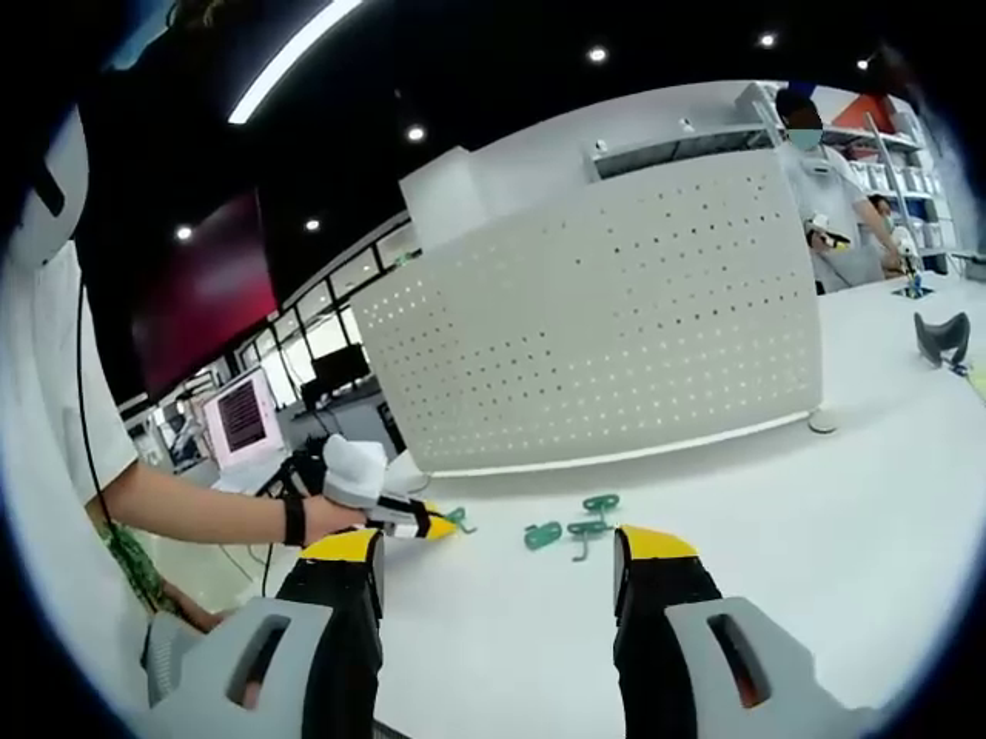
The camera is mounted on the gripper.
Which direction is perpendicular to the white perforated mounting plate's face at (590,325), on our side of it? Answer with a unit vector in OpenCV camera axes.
(-0.38, 0.31, -0.87)
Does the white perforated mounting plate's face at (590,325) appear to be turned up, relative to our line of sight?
No.
